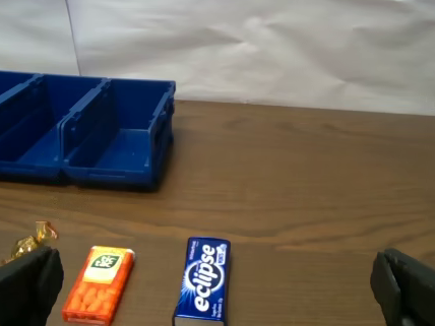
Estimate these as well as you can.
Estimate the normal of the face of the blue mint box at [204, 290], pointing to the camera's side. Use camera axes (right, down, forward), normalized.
(0.15, -0.75, -0.65)
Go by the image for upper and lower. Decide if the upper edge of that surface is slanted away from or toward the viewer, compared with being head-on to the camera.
away from the viewer
